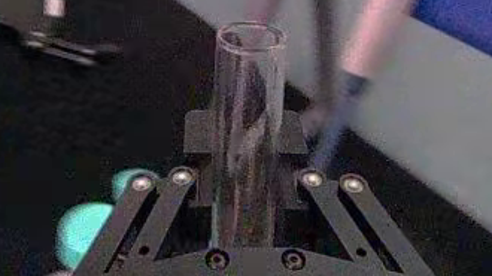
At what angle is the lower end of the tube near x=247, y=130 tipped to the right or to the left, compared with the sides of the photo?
left by 2°
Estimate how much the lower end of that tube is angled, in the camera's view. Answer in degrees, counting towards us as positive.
-27
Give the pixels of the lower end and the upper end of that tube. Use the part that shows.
x=243, y=248 and x=250, y=23
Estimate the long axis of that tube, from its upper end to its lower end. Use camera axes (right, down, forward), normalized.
(-0.03, 0.89, 0.44)
